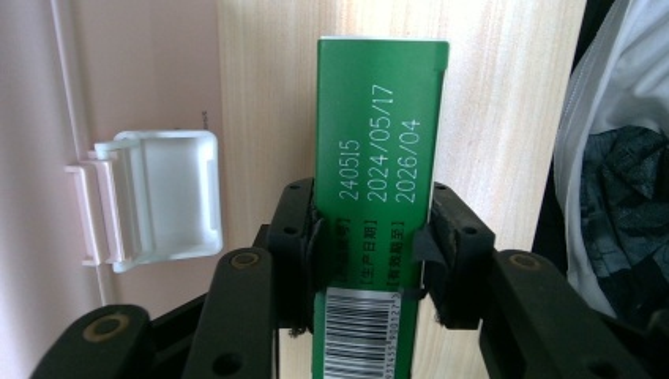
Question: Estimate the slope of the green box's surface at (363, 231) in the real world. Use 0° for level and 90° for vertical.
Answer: 2°

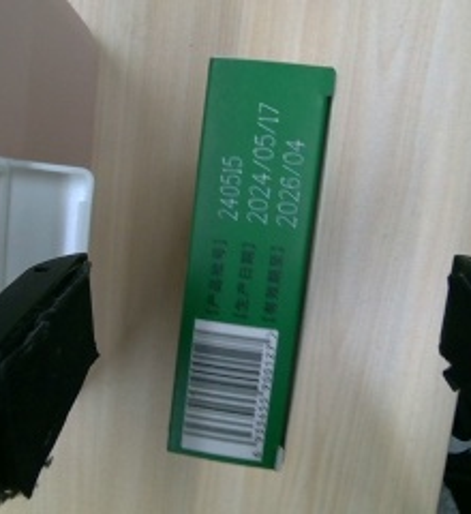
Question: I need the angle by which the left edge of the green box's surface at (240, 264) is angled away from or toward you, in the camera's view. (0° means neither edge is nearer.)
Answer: away from me by 2°

